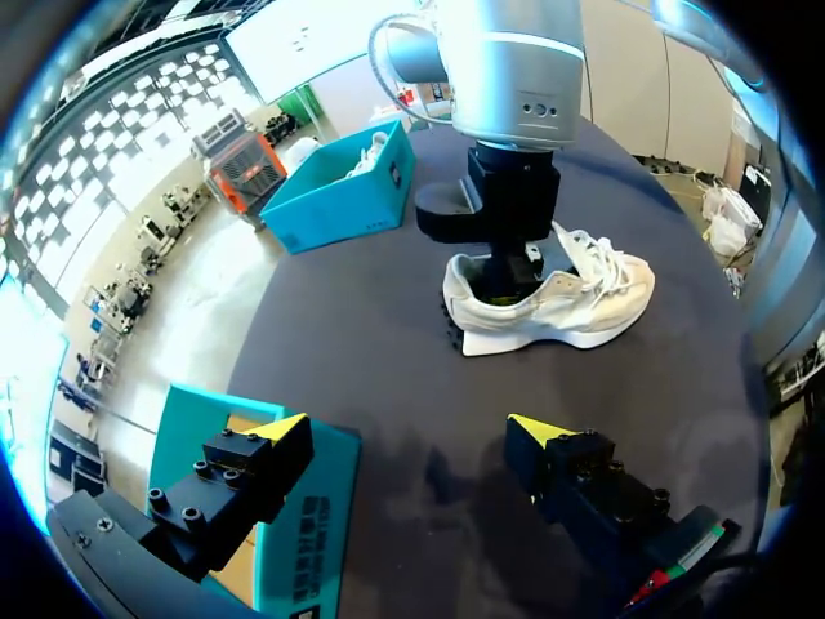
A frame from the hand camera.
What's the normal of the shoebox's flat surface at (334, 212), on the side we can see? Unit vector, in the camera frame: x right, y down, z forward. x=-0.07, y=0.83, z=-0.55
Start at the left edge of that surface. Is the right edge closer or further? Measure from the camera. Closer
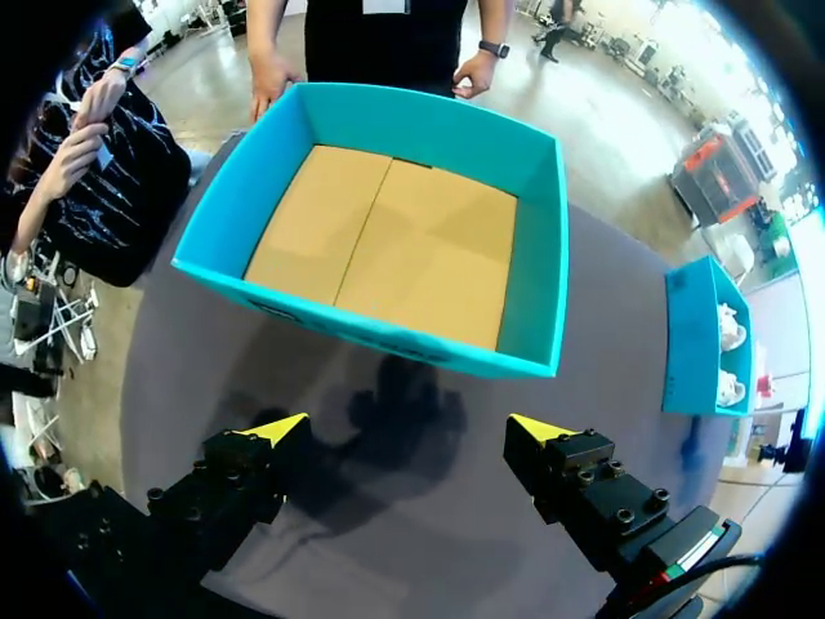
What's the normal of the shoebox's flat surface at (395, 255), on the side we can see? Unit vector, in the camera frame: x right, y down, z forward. x=0.08, y=-0.22, z=-0.97
